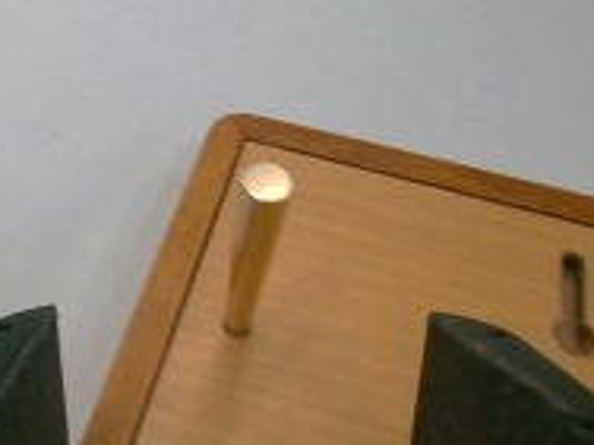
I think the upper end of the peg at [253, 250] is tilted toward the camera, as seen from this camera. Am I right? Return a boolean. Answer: true
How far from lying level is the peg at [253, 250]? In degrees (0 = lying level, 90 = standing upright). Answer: 85 degrees
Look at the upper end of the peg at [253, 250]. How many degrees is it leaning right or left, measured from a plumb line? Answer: right by 2 degrees
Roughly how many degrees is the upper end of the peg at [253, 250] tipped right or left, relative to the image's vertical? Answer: right by 14 degrees
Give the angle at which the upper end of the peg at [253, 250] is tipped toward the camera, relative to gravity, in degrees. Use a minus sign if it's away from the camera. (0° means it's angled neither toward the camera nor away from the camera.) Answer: 5
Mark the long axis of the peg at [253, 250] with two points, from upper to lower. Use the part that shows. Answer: [275, 163] and [233, 333]
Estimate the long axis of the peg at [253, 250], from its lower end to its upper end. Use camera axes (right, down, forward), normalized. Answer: [0.19, -0.62, -0.76]
